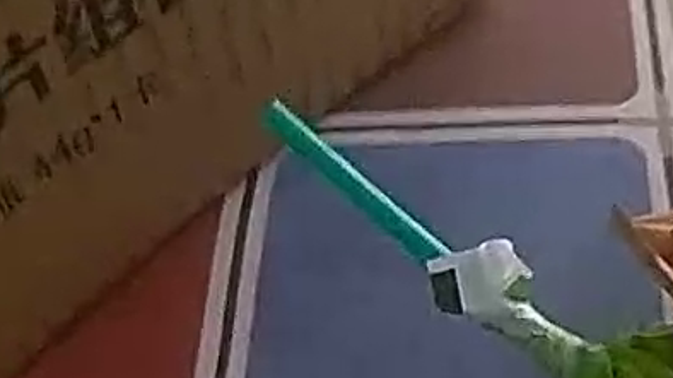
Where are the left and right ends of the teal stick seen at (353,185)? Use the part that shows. (265,107) and (441,261)
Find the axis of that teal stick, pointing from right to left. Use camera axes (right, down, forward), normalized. [-0.76, -0.65, 0.03]
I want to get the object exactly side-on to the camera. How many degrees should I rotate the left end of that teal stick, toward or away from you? turn it toward me by 1°
